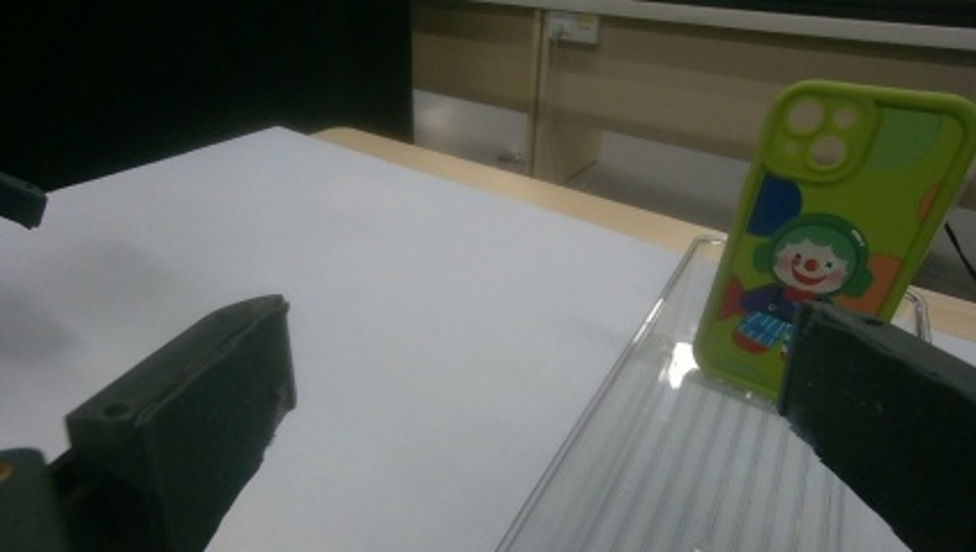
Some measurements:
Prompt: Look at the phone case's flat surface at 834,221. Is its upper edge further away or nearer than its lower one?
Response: nearer

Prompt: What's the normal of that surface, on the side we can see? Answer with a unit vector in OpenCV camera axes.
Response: x=-0.52, y=0.29, z=-0.80

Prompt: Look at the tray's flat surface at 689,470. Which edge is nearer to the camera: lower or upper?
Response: the lower edge

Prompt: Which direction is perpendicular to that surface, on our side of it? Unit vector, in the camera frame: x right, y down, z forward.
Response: x=0.00, y=-0.84, z=-0.54

